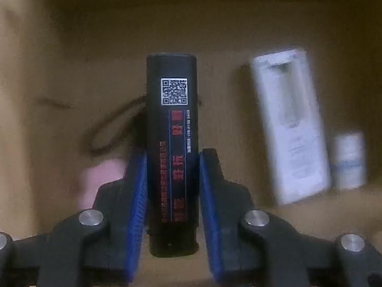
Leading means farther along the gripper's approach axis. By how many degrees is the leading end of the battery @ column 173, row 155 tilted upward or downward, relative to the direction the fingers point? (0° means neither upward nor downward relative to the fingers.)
71° upward
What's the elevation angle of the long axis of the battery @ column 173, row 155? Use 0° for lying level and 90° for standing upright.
20°
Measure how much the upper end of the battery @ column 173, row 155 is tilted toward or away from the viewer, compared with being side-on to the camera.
12° toward the viewer
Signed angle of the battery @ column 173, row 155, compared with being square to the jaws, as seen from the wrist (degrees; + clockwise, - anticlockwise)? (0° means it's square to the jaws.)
-1
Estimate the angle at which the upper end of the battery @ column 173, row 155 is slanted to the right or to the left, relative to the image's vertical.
1° to the left
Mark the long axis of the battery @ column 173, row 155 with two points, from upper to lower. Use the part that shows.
column 171, row 53 and column 175, row 256
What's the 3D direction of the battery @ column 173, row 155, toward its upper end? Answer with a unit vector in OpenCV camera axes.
(-0.01, -0.99, -0.15)
